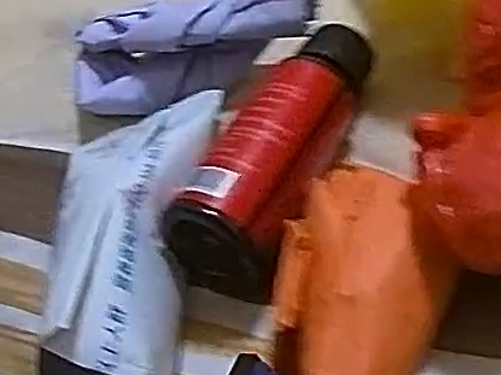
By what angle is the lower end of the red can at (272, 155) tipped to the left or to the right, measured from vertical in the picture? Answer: to the left by 33 deg
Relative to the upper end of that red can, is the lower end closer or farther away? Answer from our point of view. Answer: closer
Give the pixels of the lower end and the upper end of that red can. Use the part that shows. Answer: (193, 282) and (355, 30)
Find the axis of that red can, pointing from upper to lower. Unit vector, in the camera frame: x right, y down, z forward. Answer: (-0.46, 0.71, -0.53)
